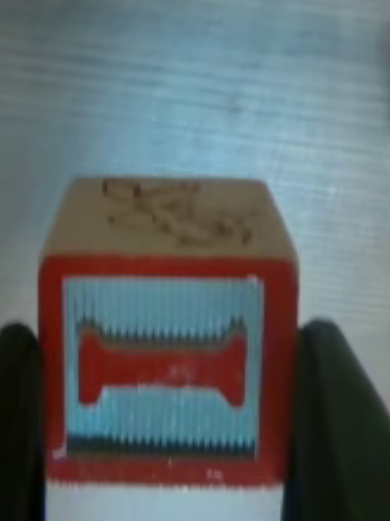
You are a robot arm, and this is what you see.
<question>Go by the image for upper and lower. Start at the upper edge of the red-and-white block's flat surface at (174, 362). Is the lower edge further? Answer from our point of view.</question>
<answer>Yes.</answer>
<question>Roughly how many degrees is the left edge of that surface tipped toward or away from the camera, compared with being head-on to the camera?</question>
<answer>1 degree toward the camera.</answer>
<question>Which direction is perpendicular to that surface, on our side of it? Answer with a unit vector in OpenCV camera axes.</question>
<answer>(0.04, 0.31, -0.95)</answer>
